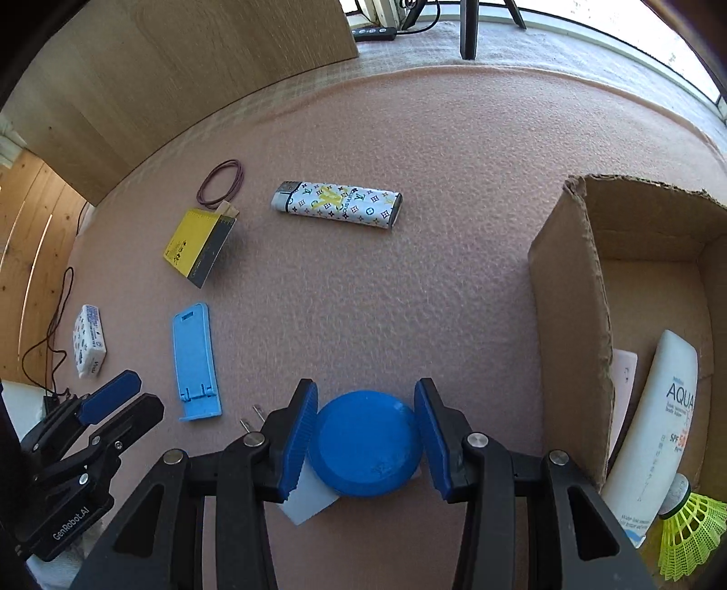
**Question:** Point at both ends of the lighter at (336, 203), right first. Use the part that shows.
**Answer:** (400, 214) and (272, 196)

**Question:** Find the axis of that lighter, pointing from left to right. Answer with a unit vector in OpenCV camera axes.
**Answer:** [0.90, 0.27, -0.33]

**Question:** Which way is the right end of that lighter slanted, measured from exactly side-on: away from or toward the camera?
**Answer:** Toward.

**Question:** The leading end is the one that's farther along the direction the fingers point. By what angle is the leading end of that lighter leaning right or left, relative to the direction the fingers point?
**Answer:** 68 degrees left.

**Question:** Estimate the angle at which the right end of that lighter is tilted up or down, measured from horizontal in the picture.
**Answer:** 8 degrees down.

